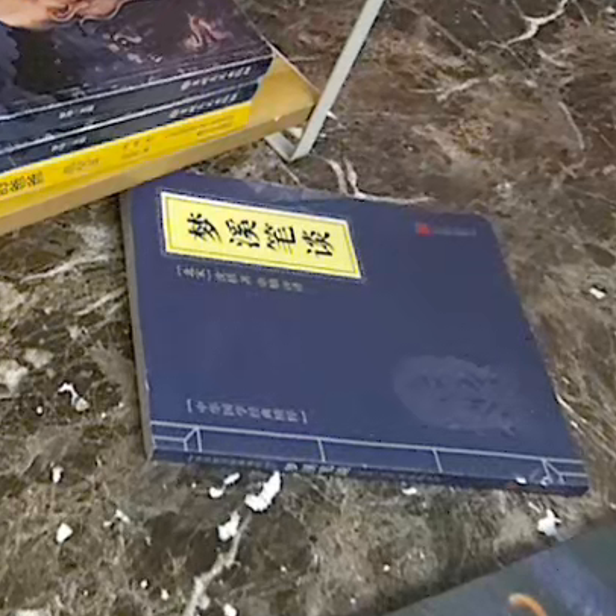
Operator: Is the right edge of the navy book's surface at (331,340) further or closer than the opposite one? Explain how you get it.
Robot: Normal (right, down, forward): x=0.39, y=-0.59, z=-0.71
Result: further
